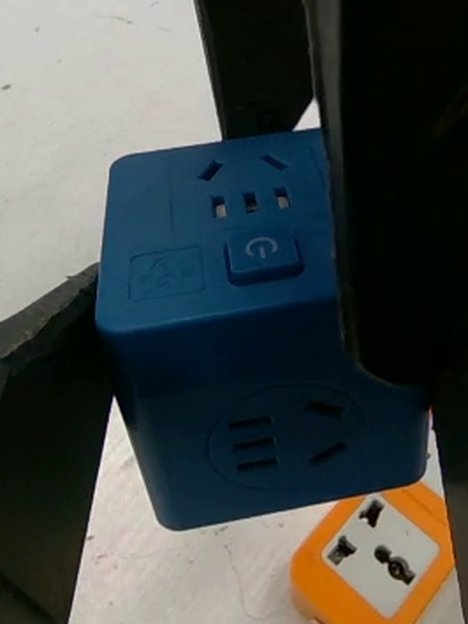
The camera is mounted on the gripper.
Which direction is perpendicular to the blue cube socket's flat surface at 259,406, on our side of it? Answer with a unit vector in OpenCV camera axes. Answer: x=0.08, y=0.64, z=-0.76
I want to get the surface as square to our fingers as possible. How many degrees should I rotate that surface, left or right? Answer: Turn it 10 deg left
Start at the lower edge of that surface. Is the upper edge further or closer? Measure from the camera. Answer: Closer
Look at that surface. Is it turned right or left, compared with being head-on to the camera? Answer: Right
